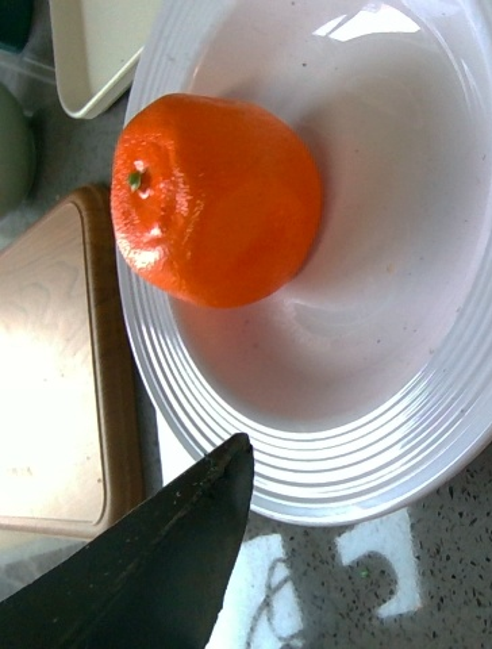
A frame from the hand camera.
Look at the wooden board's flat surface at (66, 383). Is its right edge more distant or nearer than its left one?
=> nearer
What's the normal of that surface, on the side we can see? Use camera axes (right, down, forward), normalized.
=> x=-0.82, y=-0.02, z=-0.57
